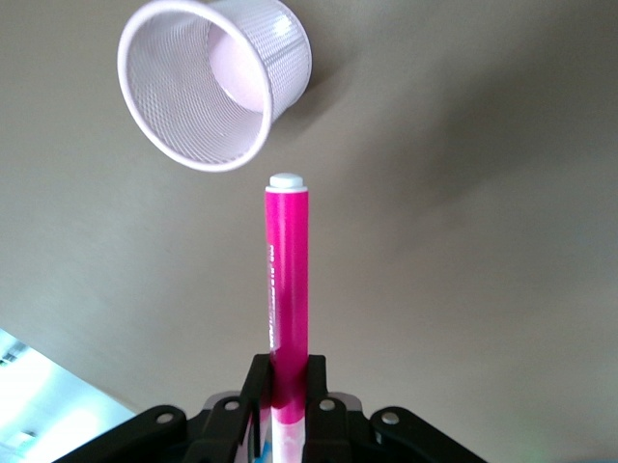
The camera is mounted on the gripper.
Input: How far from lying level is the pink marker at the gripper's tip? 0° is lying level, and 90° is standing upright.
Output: 20°
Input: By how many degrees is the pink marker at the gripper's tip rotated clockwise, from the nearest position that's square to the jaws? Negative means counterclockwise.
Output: 2
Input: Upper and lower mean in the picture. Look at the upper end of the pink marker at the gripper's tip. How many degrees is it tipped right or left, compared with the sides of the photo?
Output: 0°
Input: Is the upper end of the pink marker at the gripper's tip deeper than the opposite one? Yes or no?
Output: no
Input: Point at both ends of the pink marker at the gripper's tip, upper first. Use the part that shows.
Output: (288, 174) and (287, 462)
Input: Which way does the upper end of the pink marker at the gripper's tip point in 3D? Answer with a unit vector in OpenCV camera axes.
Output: [0.02, -0.97, -0.24]
